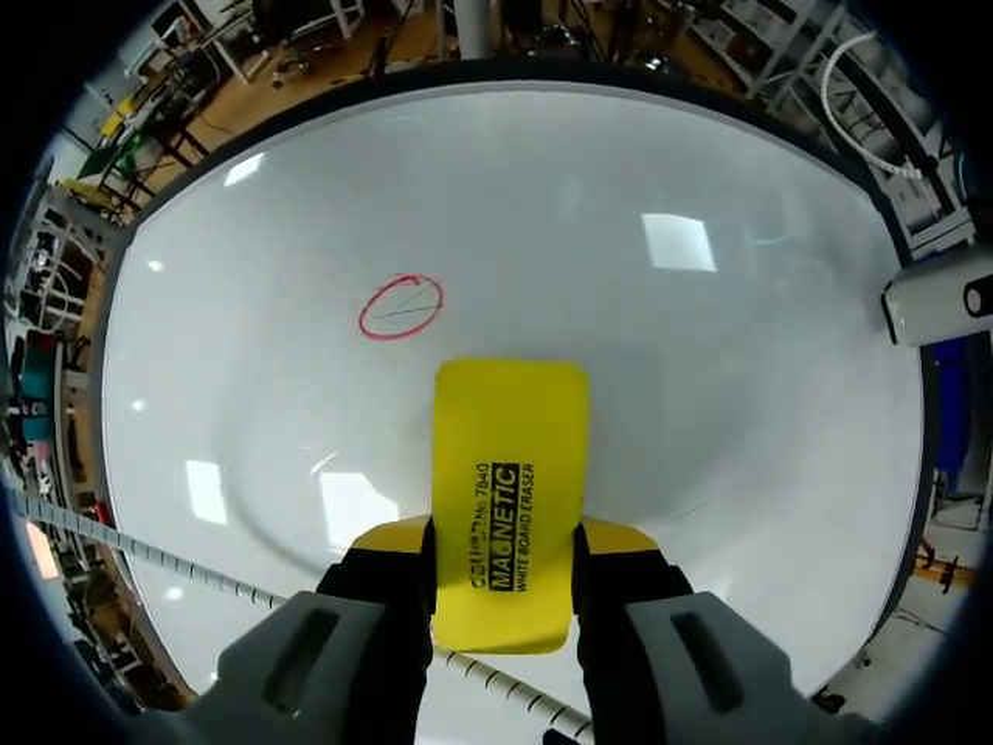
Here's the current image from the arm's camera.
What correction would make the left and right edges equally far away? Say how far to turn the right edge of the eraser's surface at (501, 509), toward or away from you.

Turn it 1 degree toward me.

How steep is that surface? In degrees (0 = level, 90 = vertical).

3 degrees.

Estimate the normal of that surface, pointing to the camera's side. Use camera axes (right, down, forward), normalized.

[0.00, -0.15, -0.99]

